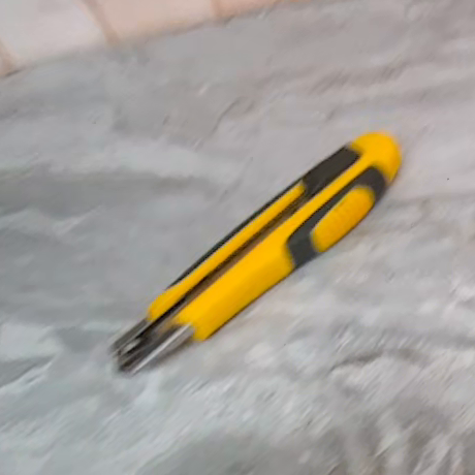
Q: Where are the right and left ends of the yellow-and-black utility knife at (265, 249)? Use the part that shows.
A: (396, 143) and (117, 367)
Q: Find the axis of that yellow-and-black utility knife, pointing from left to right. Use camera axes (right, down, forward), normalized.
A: (0.76, -0.63, 0.15)
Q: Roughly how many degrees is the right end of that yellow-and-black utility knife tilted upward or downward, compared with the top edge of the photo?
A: Upward by 39 deg
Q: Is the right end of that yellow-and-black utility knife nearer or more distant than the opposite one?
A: More distant
